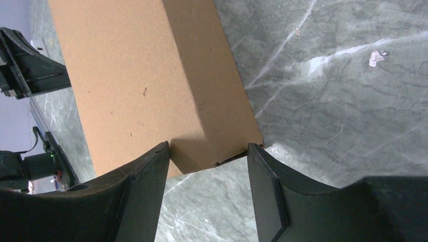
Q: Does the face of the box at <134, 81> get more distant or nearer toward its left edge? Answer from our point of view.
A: More distant.
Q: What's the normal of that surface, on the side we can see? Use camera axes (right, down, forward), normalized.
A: x=-0.63, y=0.14, z=-0.76
